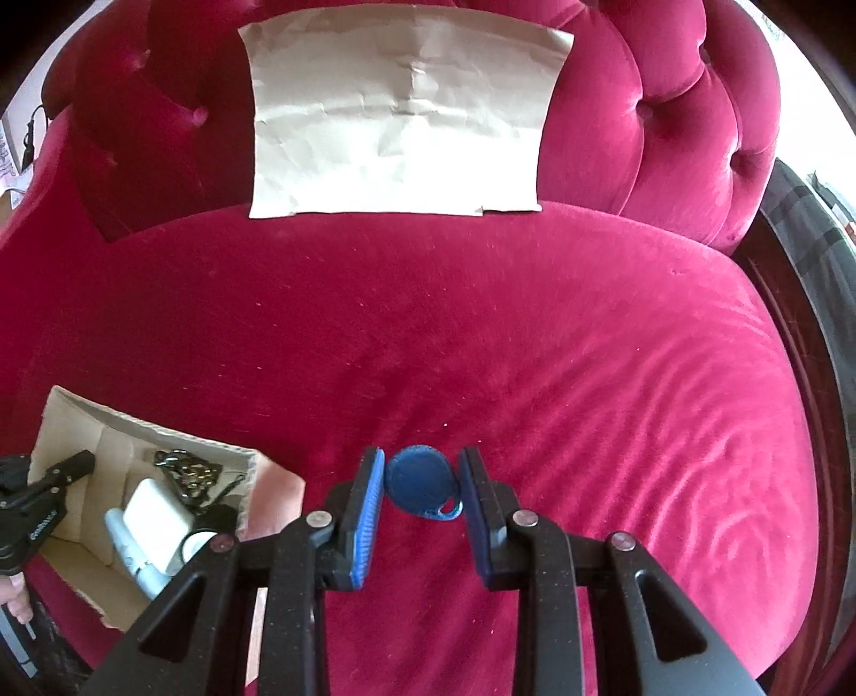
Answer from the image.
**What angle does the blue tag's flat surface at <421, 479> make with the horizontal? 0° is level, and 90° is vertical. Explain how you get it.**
Normal (right, down, forward): [0.07, -0.34, -0.94]
Up: [0.03, -0.51, -0.86]
Result: 11 degrees.

